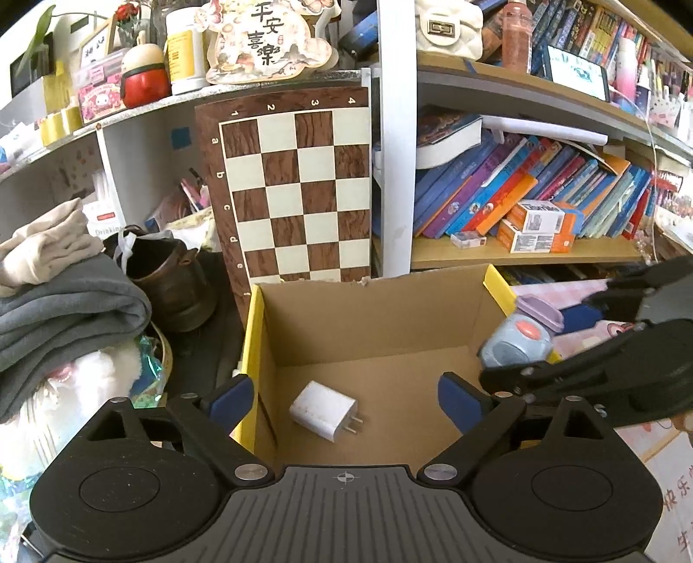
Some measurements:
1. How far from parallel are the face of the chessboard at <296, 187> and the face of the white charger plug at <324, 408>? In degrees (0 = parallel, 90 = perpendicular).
88°.
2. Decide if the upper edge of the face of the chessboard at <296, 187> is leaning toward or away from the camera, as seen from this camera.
Toward.
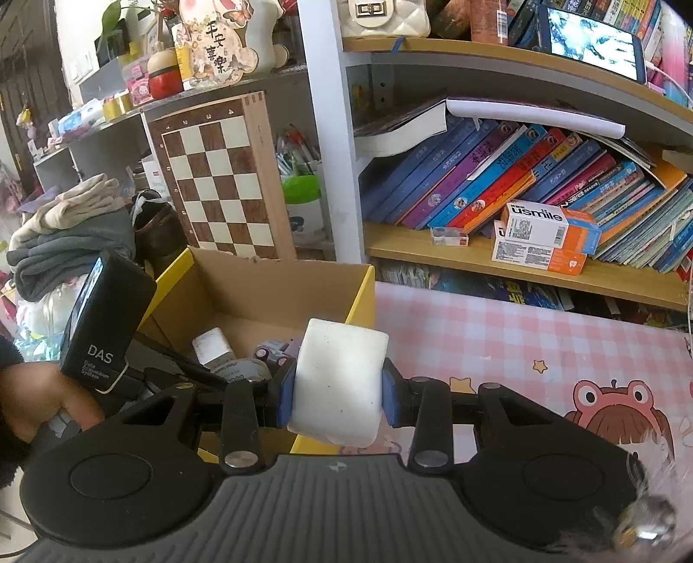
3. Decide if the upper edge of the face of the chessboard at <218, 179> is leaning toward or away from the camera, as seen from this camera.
Toward.
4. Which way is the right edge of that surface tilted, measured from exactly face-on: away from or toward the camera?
Toward.
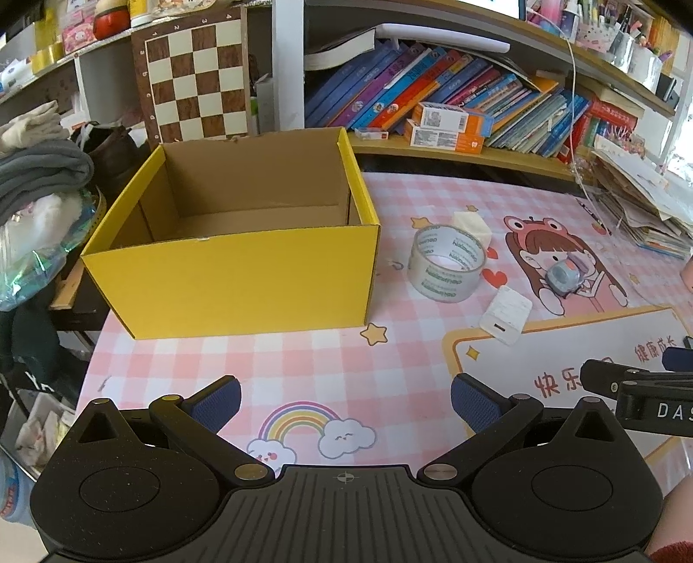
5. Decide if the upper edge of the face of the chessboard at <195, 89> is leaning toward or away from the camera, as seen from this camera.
Toward.
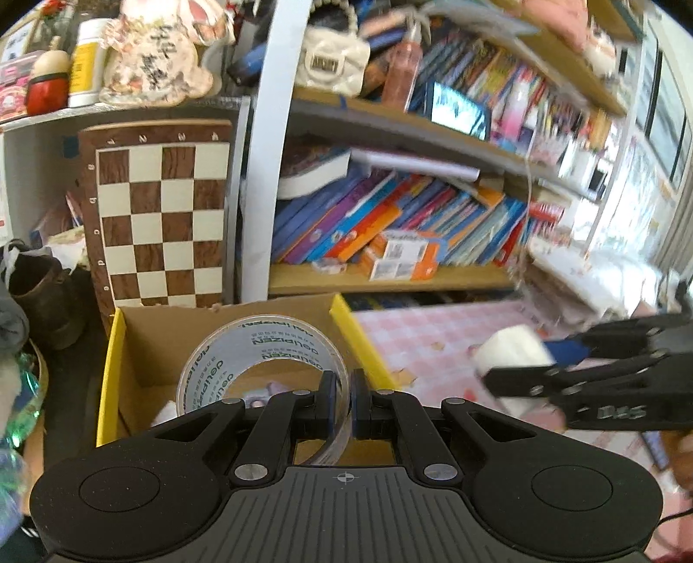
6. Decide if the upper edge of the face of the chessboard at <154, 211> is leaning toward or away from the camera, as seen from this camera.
Toward.
